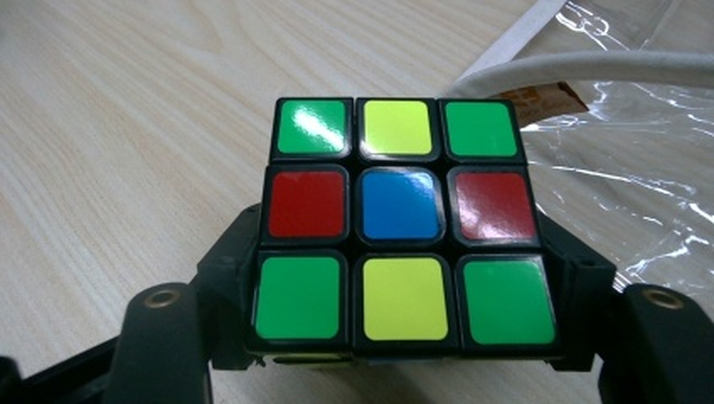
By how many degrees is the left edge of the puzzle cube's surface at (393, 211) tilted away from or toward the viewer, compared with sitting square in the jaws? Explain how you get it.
Normal (right, down, forward): x=-0.01, y=-0.41, z=-0.91
Line between the fingertips: x=1.00, y=0.01, z=0.01
Result: 1 degree away from the viewer.
